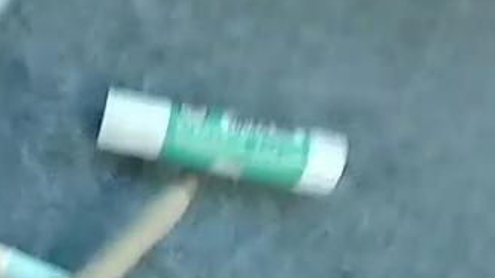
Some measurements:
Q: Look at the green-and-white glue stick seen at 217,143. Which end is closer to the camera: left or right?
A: The left end.
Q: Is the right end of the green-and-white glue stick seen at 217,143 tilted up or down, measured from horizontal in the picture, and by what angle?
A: Down by 13 deg.
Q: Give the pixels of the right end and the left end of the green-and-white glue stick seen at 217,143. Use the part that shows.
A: 342,172 and 102,116
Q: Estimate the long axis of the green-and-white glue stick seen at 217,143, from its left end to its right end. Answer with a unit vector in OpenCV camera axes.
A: (0.93, 0.24, 0.28)
